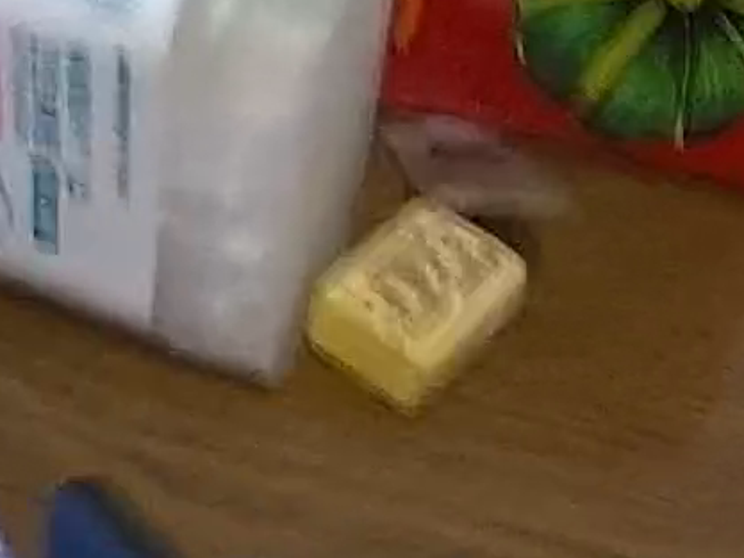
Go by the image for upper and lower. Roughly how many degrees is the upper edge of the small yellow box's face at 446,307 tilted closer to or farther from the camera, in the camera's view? 45° farther
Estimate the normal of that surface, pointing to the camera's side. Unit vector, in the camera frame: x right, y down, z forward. x=0.22, y=-0.70, z=-0.68
